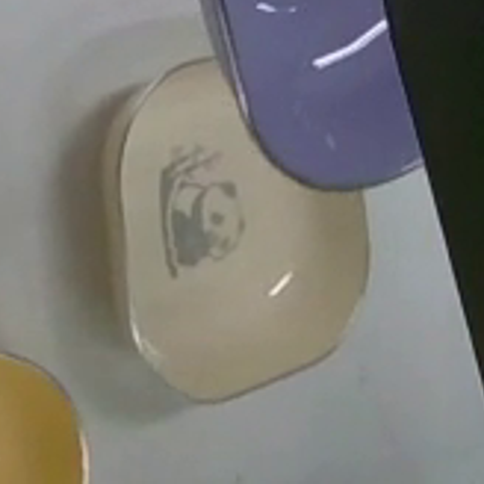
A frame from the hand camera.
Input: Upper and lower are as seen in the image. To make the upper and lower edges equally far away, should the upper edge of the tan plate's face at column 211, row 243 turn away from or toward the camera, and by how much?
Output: turn it away from the camera by 8°
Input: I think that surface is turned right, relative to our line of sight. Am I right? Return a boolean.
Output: true
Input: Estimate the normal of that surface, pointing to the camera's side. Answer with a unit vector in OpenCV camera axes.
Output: (0.67, 0.11, -0.73)
